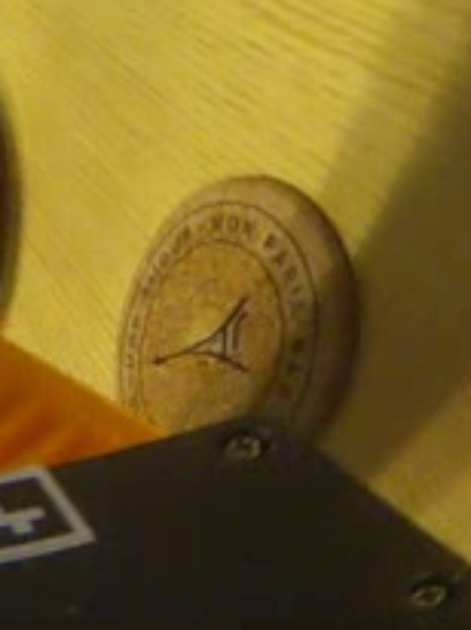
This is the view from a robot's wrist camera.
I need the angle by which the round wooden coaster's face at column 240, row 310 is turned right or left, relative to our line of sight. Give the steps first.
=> Normal (right, down, forward): (-0.80, 0.06, -0.60)
Result: 53° left.
